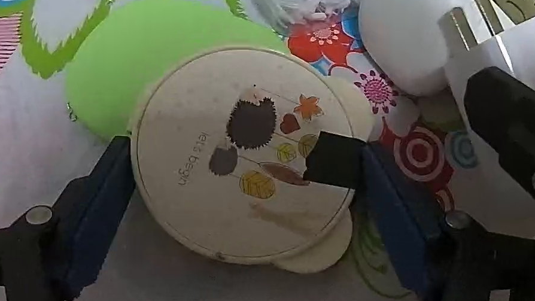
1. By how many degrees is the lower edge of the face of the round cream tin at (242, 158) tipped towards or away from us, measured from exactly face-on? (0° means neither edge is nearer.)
14 degrees towards us
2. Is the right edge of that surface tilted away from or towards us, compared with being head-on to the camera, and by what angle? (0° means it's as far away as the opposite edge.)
7 degrees away from us
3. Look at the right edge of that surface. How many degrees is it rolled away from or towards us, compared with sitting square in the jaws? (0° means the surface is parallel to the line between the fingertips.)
6 degrees away from us
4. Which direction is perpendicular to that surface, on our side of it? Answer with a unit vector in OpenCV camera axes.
[0.18, -0.27, -0.95]
